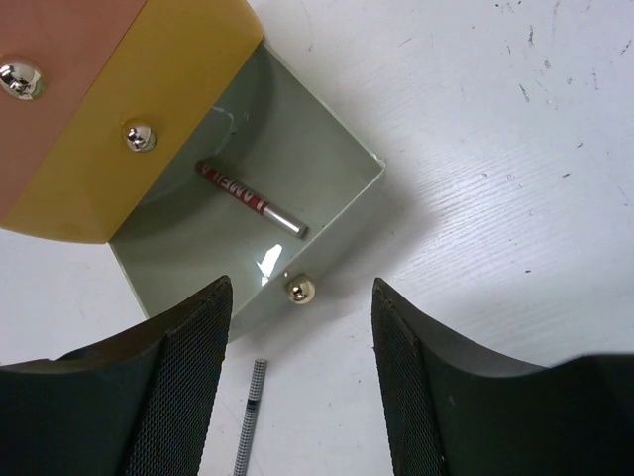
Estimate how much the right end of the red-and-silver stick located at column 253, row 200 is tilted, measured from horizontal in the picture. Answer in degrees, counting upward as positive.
-32
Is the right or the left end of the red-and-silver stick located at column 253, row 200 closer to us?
right
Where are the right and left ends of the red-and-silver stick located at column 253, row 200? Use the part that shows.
column 306, row 234 and column 197, row 165
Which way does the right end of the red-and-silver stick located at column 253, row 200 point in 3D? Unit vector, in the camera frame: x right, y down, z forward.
(0.78, 0.49, -0.38)
